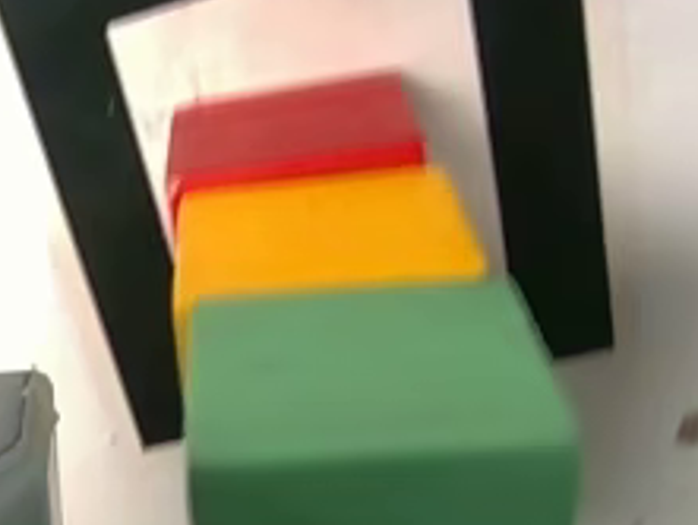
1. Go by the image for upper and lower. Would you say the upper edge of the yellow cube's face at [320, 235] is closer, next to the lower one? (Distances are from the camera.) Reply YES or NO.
NO
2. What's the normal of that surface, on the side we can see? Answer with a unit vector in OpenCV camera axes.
(-0.06, -0.91, -0.41)
